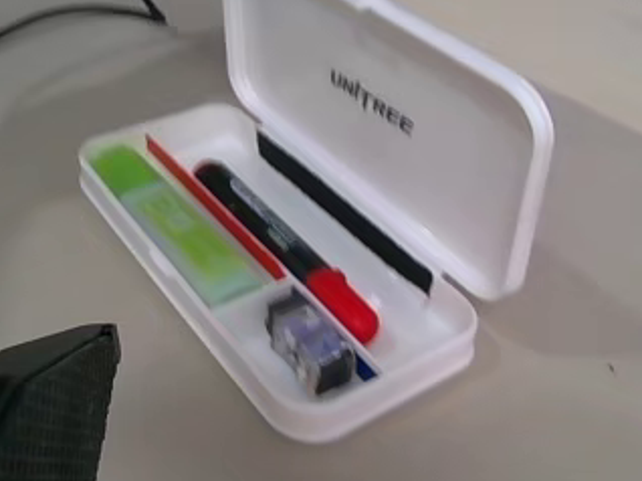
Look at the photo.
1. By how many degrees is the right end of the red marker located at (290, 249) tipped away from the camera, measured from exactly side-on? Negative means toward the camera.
-41
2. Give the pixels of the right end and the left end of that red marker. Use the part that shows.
(376, 334) and (201, 163)
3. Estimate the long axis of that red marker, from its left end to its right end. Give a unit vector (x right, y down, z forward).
(0.58, 0.53, -0.62)
